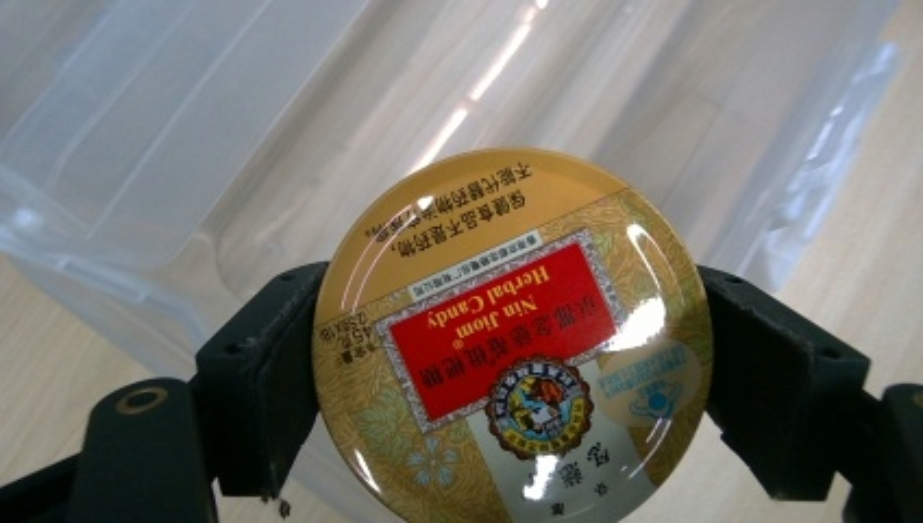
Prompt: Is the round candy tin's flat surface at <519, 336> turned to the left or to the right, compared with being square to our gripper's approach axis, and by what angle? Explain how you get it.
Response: Normal (right, down, forward): (0.03, -0.05, -1.00)
Fingers: (0.00, -0.32, 0.95)
Result: right by 2 degrees

